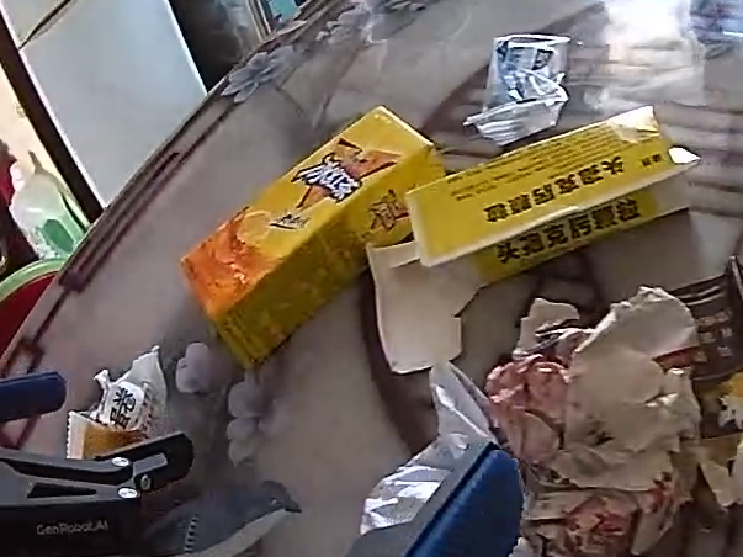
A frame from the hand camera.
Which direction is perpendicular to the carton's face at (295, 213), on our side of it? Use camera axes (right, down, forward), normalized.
(-0.41, -0.64, -0.65)
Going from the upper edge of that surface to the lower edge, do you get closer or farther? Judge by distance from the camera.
closer
